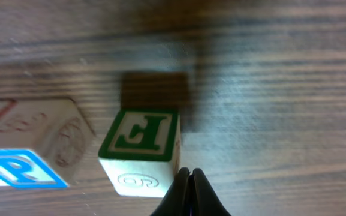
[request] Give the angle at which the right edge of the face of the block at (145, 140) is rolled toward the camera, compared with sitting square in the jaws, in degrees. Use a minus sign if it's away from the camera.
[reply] 0
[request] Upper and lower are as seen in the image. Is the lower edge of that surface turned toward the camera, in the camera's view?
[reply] yes
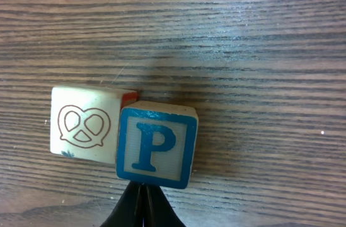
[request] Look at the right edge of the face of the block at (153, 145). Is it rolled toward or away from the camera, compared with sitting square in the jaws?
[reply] toward
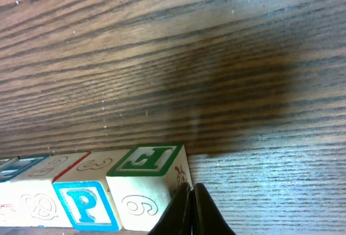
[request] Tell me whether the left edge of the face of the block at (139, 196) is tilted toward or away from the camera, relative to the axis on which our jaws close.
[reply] away
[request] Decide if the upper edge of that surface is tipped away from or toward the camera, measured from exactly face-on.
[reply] toward
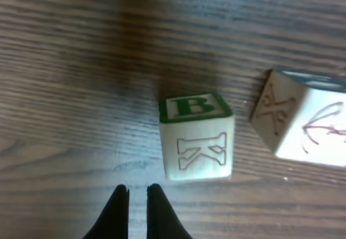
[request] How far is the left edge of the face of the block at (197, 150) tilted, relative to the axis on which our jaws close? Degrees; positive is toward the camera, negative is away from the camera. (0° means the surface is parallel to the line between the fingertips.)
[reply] -6
